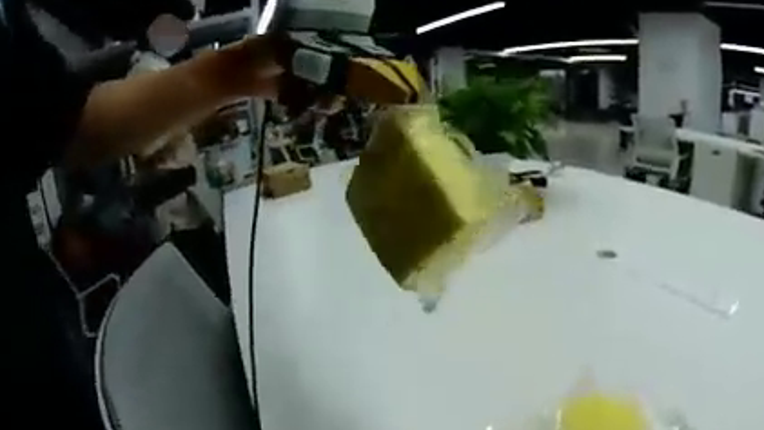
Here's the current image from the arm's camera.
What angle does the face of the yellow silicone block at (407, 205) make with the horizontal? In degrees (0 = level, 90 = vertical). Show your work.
Normal (right, down, forward): x=-0.71, y=0.01, z=-0.70
Up: x=-0.14, y=-0.95, z=-0.28
Result: 73 degrees.
